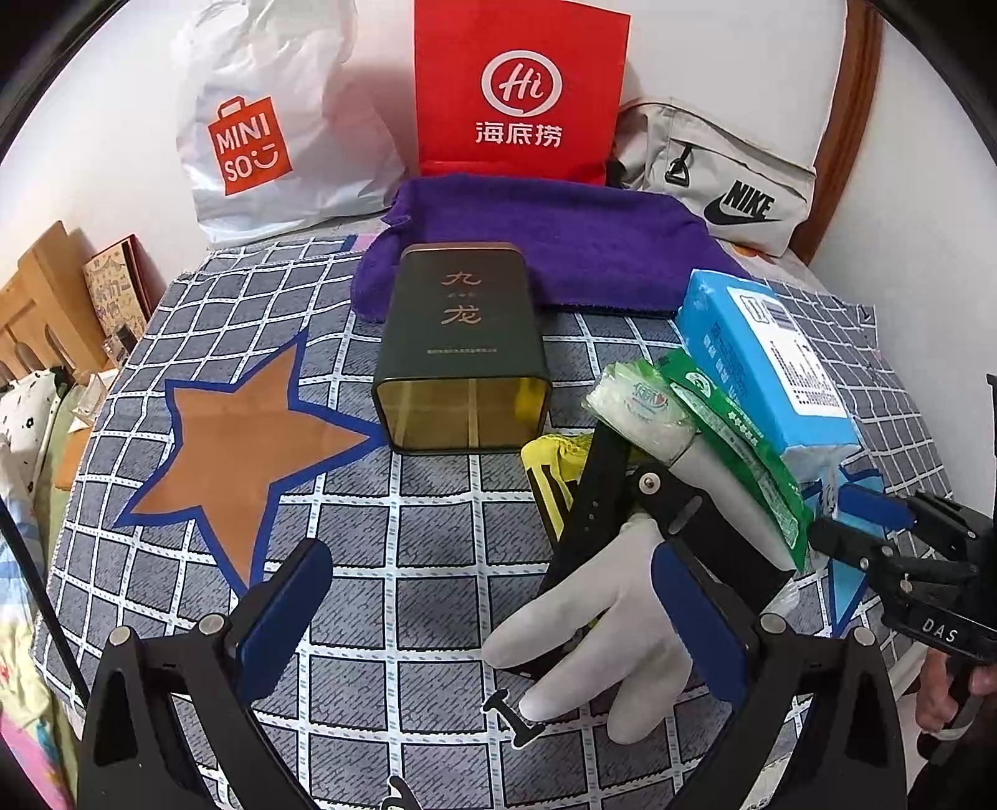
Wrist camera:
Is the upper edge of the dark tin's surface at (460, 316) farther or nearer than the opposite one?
Farther
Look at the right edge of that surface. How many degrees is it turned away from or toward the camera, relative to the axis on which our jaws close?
1° away
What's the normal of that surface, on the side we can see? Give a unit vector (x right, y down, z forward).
x=0.05, y=-0.61, z=-0.79
